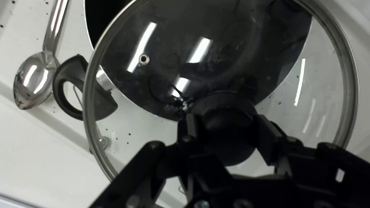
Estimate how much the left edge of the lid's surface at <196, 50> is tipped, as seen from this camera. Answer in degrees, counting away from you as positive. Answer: -3
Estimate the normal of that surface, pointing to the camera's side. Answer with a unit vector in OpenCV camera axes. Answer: [0.00, 0.29, -0.96]
